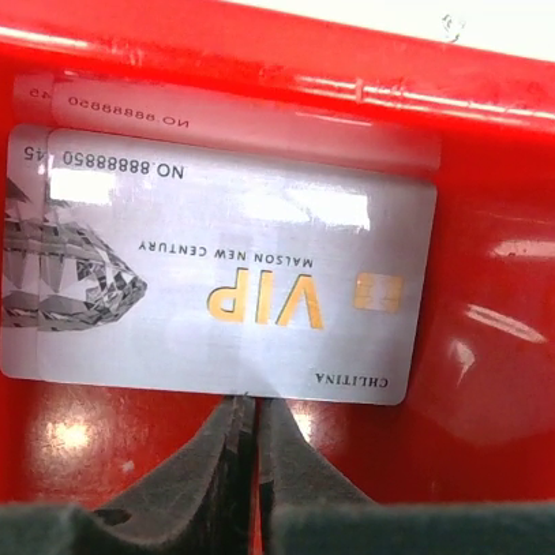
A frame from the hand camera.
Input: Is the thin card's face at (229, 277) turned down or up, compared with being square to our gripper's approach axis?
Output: Up.
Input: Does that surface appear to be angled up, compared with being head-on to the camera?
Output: No.
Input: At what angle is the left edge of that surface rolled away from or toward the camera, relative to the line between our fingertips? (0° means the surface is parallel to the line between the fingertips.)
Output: 9° toward the camera.
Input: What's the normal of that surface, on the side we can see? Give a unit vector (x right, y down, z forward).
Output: x=0.15, y=0.15, z=-0.98
